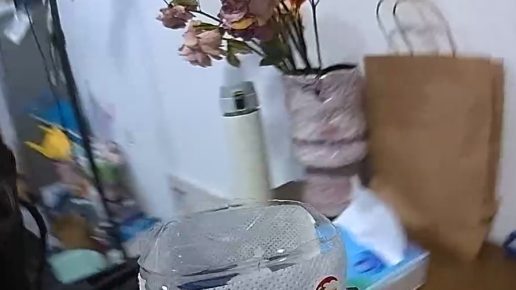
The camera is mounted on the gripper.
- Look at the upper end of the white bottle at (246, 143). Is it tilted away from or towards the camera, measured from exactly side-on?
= towards the camera
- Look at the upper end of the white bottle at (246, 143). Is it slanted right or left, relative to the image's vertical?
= left
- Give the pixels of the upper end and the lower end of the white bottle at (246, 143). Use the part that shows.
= (236, 82) and (255, 203)
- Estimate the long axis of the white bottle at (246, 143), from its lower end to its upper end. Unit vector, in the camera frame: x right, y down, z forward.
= [-0.14, -0.94, -0.32]
